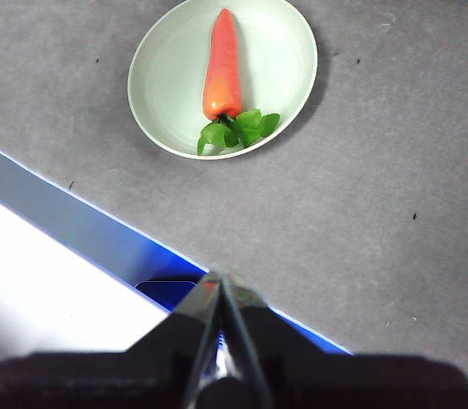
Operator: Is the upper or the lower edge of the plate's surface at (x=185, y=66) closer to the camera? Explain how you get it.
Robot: Normal (right, down, forward): x=-0.21, y=-0.27, z=-0.94
Result: lower
